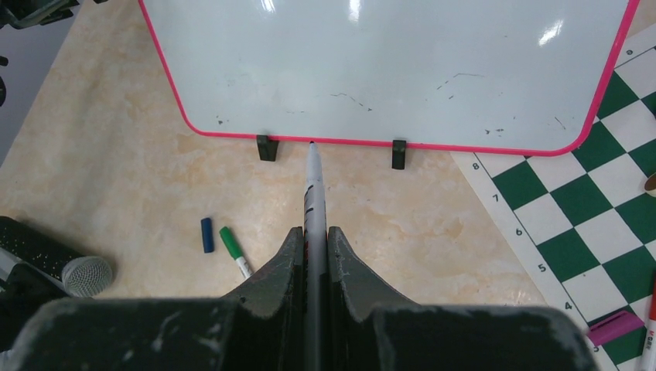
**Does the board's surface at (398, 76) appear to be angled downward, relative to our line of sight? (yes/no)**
Yes.

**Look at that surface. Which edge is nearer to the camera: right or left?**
The right edge.

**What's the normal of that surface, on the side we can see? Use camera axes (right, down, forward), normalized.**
[-0.32, 0.57, -0.76]

